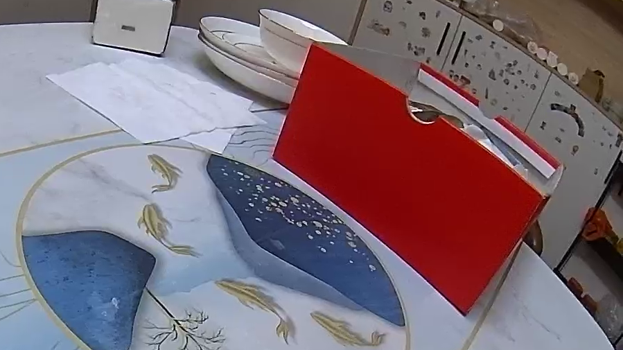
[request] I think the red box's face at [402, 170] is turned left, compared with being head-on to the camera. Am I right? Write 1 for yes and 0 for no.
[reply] 1
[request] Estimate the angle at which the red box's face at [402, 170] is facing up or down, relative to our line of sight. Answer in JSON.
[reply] {"direction": "down", "degrees": 7}
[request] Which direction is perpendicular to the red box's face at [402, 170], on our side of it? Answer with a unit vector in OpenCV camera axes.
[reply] [-0.50, 0.14, -0.85]
